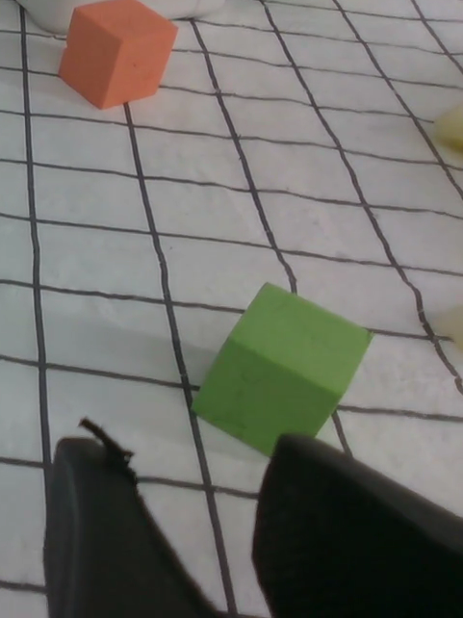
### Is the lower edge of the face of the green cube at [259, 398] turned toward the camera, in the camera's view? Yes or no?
No

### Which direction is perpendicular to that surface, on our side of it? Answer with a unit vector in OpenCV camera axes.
x=-0.29, y=0.51, z=-0.81

